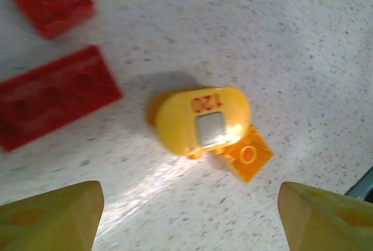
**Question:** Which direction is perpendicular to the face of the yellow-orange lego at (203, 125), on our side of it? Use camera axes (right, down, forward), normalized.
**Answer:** (0.34, 0.16, -0.93)

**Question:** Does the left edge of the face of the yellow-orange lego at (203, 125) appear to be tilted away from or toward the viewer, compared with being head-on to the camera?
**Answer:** Toward

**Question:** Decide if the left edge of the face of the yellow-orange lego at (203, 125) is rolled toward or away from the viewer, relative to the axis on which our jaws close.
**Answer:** Toward

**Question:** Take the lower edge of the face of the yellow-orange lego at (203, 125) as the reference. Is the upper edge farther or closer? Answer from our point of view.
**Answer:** Closer

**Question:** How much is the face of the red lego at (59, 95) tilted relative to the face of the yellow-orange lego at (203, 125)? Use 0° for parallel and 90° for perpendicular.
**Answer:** 2°

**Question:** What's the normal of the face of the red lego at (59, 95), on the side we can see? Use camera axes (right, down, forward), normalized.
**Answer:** (0.37, 0.16, -0.91)

